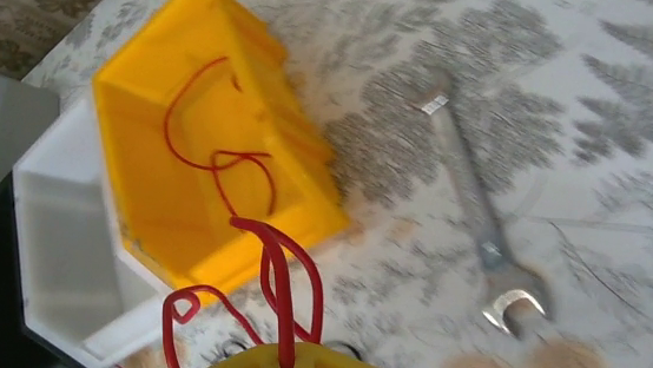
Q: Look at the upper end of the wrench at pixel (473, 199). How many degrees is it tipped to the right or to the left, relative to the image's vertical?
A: To the left by 22°
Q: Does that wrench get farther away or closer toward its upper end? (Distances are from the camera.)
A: Farther away
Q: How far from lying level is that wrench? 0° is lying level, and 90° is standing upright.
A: 1°
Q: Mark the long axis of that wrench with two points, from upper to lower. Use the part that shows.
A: (423, 74) and (527, 334)
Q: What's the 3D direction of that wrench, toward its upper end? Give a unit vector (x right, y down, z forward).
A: (-0.25, -0.90, 0.36)
